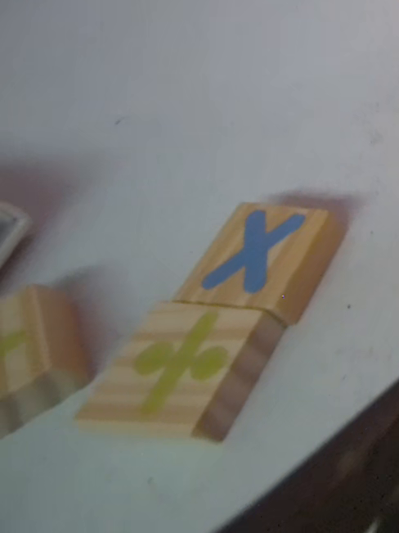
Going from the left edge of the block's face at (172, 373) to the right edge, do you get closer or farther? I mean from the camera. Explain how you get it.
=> Normal (right, down, forward): (-0.48, -0.51, -0.72)
Result: Closer
